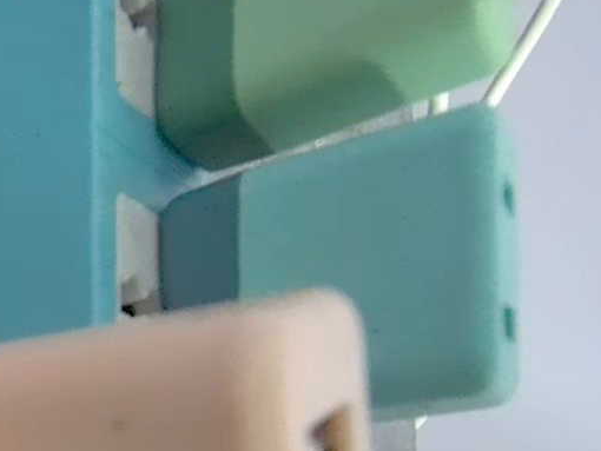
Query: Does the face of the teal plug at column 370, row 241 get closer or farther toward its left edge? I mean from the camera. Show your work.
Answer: Normal (right, down, forward): [-0.26, -0.25, -0.93]
Result: farther
